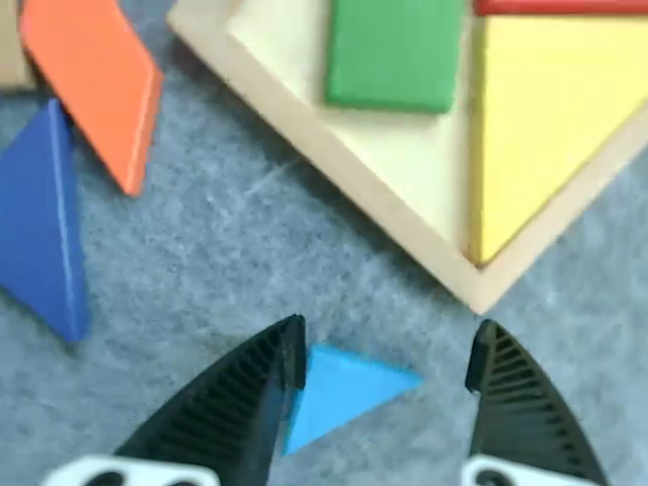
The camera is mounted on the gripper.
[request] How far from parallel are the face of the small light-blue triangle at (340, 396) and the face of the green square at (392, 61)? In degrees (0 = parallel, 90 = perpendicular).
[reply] 4°.
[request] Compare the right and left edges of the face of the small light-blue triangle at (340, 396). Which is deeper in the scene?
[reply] Right.
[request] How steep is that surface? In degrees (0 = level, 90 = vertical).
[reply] 5°.
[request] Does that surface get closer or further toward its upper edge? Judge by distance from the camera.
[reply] Closer.
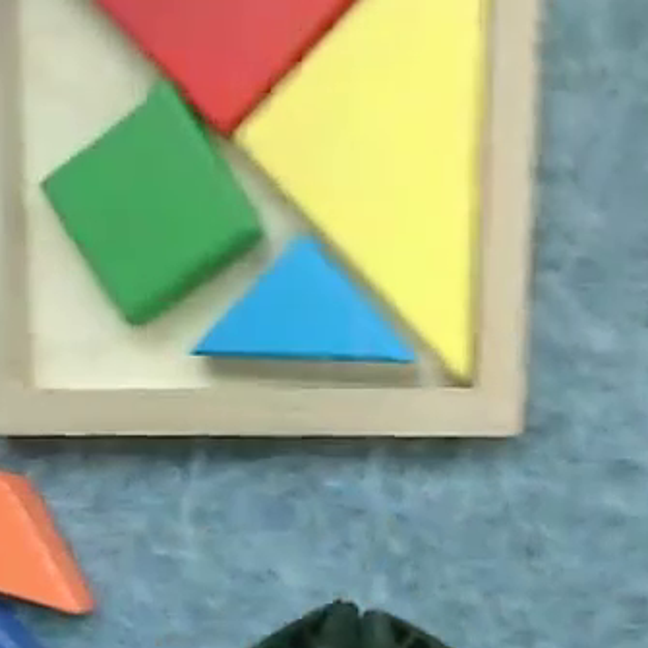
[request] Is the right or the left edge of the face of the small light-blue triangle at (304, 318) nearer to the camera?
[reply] Right.
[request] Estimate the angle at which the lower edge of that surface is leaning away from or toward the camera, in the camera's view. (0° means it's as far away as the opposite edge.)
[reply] 3° toward.
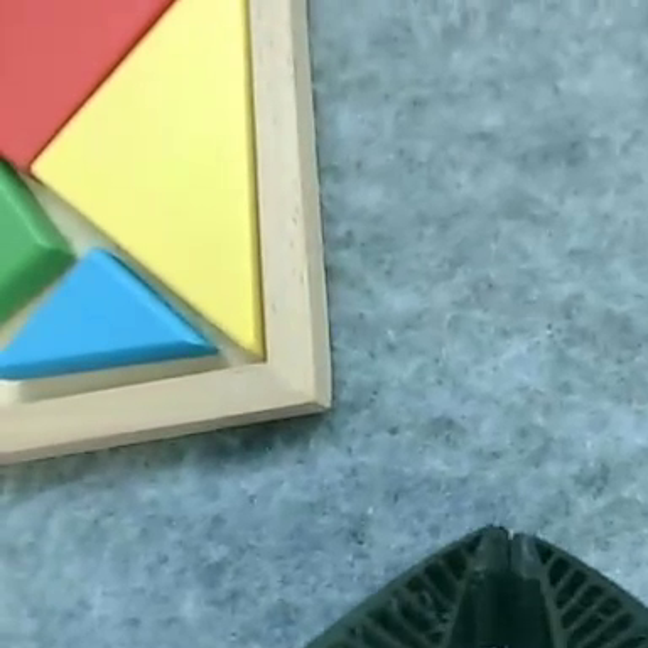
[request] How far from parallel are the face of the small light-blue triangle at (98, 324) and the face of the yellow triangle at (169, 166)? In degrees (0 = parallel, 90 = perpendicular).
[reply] 1°.
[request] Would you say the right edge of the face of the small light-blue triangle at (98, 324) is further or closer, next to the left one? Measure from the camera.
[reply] Closer.
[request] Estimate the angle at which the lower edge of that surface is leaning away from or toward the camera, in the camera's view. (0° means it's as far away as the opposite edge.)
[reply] 18° toward.
